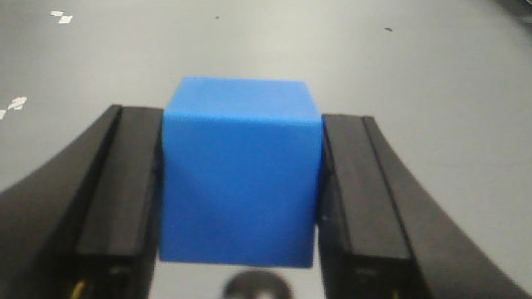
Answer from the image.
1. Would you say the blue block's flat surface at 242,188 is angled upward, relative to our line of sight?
No.
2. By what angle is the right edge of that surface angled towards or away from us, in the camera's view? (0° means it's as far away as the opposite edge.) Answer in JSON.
{"direction": "away", "degrees": 1}
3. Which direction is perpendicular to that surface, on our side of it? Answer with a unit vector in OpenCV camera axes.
[0.06, 0.52, -0.85]
